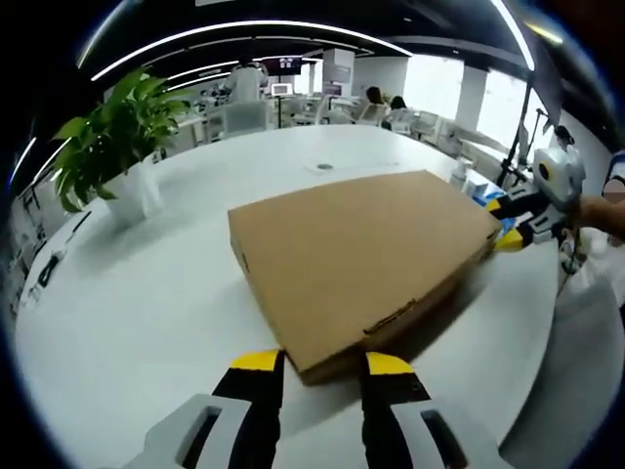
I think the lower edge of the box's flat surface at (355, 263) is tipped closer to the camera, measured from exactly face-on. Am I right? Yes.
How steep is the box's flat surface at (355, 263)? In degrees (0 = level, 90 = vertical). 1°.
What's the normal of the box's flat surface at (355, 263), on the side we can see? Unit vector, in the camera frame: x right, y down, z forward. (0.02, -0.75, -0.66)
